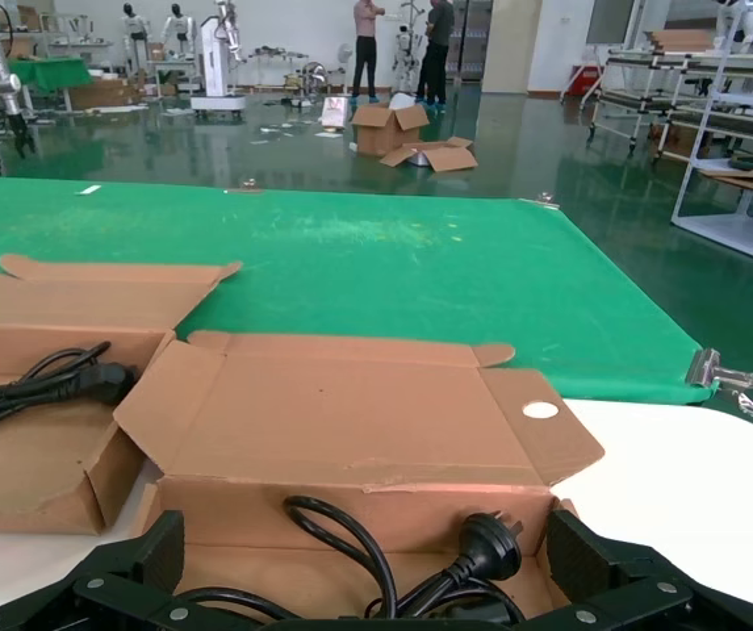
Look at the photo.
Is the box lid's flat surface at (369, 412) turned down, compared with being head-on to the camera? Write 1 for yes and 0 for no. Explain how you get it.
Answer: Normal (right, down, forward): x=0.04, y=-0.93, z=-0.36
Result: 0
